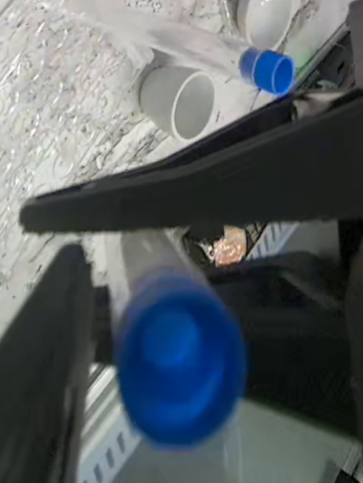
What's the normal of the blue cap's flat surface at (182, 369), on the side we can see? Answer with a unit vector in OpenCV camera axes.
x=0.18, y=0.10, z=-0.98
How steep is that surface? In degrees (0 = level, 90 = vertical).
45 degrees.
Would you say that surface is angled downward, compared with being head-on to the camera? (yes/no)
Yes.
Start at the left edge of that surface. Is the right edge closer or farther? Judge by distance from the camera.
Farther.
